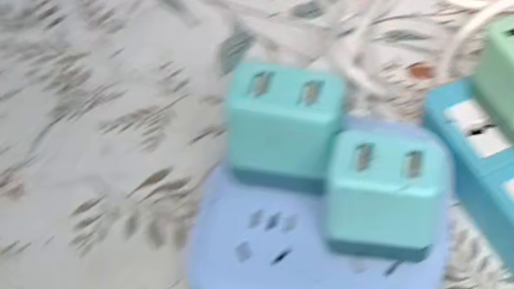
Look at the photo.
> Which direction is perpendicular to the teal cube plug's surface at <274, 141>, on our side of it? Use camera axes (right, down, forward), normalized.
x=-0.29, y=0.70, z=-0.65
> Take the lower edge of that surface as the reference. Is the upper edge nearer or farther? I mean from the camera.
Nearer.
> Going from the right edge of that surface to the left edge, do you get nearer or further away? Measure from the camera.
Further away.
